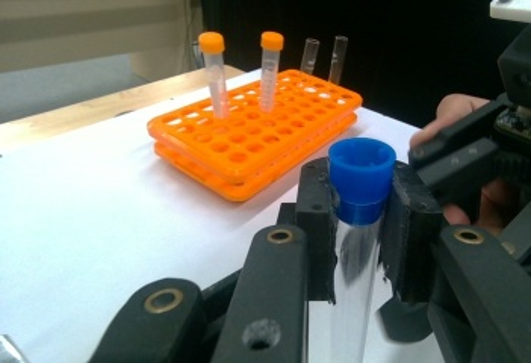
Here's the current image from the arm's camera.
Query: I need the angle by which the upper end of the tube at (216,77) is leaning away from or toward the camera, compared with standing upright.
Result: 10 deg toward the camera
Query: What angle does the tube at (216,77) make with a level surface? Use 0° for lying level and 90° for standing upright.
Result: 79 deg
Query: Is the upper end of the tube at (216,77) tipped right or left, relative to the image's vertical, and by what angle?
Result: 9 deg left
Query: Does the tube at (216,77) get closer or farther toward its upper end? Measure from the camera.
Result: Closer
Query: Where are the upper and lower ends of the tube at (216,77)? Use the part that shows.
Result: (209,32) and (222,118)
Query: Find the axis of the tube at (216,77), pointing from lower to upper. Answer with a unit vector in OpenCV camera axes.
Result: [-0.03, -0.65, -0.76]
